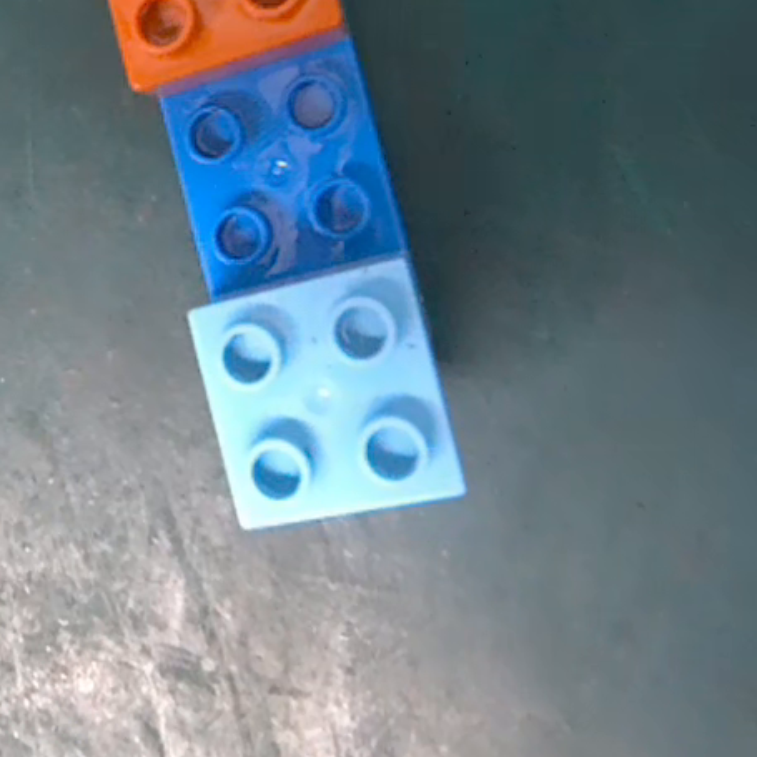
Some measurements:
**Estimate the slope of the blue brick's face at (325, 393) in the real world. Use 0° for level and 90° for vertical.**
2°

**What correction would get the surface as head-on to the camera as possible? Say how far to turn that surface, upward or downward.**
turn it 7° up

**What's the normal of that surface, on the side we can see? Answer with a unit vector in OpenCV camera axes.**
x=0.02, y=0.11, z=-0.99

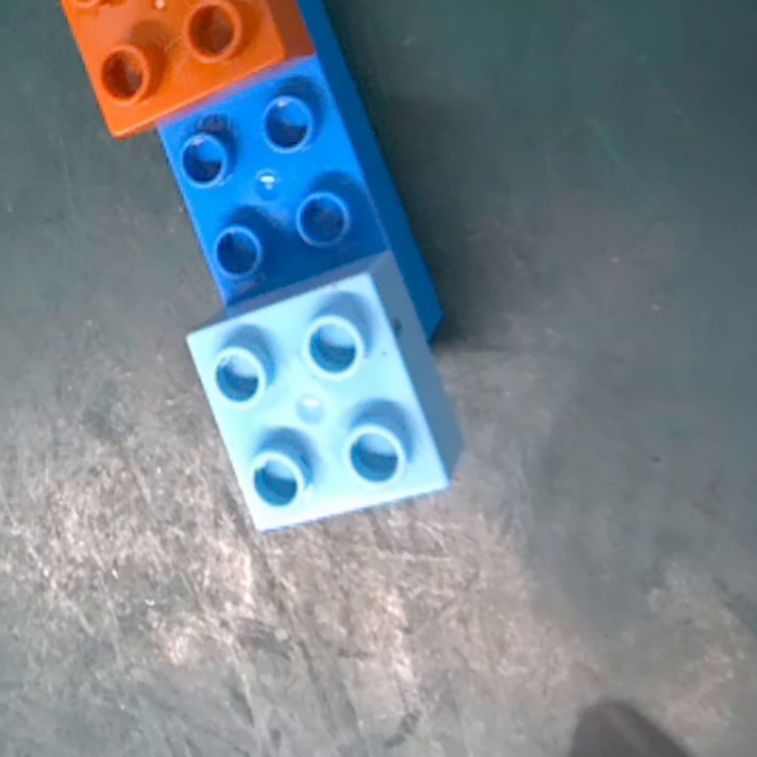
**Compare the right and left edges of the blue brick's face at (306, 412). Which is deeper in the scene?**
left

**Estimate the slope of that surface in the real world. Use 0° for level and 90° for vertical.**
2°

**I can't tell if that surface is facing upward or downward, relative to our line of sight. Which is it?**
down

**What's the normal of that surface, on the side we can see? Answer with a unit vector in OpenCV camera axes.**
x=-0.13, y=0.23, z=-0.96

